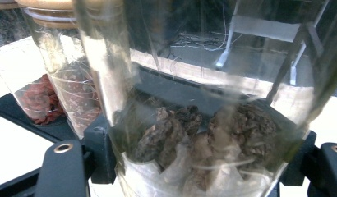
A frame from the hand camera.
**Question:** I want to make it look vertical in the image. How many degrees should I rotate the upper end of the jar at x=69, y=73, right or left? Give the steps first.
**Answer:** Ends: upper x=45, y=0; lower x=89, y=135
Result: Turn it right by 18 deg

